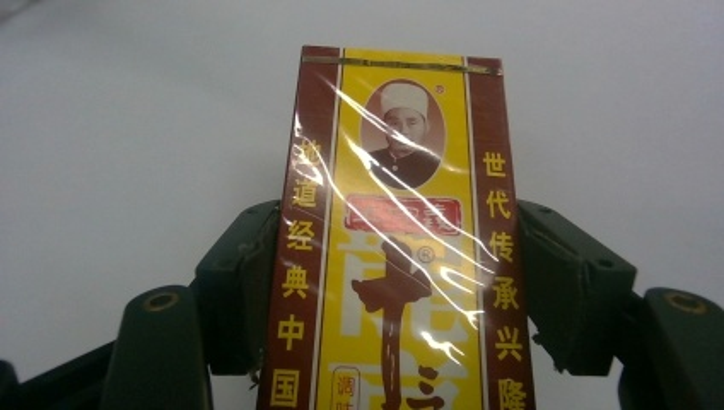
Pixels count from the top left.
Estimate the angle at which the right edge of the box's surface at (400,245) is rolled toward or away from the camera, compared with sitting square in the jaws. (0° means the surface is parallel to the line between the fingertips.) 1 degree away.
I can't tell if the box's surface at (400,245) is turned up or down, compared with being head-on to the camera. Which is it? Up.
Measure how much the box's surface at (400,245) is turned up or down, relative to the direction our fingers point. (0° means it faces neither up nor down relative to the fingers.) 38 degrees up.
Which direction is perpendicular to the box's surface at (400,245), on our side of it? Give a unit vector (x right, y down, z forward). (0.02, -0.34, -0.94)
